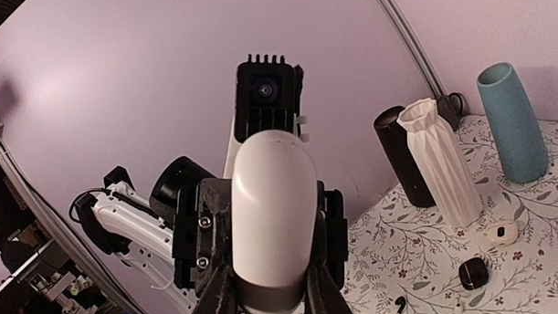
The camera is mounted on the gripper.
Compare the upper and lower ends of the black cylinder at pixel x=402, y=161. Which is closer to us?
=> The upper end
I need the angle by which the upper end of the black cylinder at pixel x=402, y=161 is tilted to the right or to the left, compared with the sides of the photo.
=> 24° to the left
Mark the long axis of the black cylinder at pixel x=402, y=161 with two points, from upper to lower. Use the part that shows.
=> x=380, y=113 and x=423, y=210
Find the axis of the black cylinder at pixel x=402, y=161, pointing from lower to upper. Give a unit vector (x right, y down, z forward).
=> x=-0.51, y=-0.81, z=-0.30
